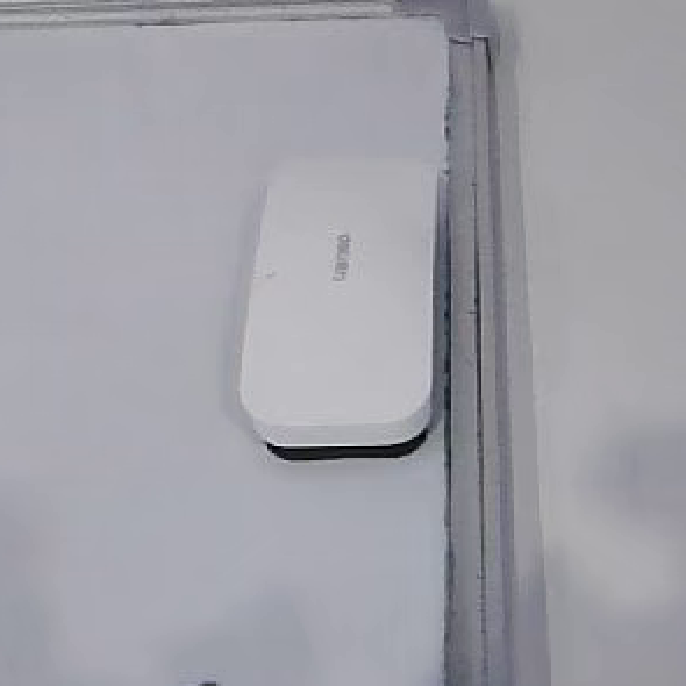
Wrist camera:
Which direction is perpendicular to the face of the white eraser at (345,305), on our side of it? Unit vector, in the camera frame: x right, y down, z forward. x=-0.14, y=-0.67, z=-0.73
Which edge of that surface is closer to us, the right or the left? right
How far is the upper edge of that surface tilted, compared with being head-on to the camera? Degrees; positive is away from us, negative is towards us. 45
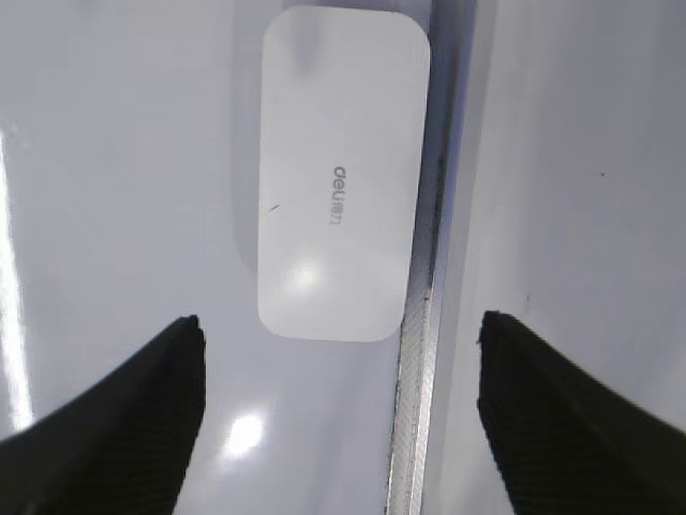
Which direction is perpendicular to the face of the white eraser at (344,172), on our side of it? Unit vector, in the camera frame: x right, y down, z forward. x=-0.02, y=0.33, z=-0.94
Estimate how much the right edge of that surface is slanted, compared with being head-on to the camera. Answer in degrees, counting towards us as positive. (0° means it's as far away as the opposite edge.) 1
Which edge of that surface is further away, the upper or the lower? lower
